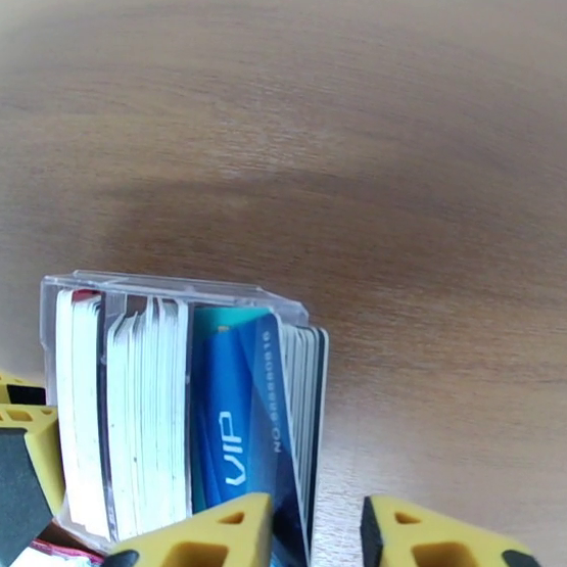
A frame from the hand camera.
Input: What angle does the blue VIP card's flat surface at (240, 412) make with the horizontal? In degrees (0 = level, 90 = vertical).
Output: 25°
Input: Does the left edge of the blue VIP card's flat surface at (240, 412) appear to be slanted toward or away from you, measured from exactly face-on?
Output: Away
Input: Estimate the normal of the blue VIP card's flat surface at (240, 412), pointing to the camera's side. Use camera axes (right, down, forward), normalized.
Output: (-0.53, -0.02, -0.85)
